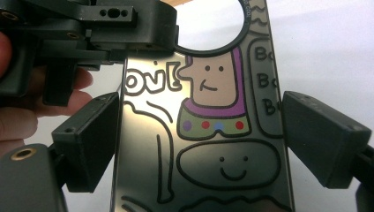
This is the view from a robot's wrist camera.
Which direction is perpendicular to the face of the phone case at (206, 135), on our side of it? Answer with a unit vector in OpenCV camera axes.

[-0.05, -0.20, -0.98]

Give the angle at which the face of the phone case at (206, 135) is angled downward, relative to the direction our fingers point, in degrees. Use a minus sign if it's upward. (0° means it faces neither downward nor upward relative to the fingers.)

-29

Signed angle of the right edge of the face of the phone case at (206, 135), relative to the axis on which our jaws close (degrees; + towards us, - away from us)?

4

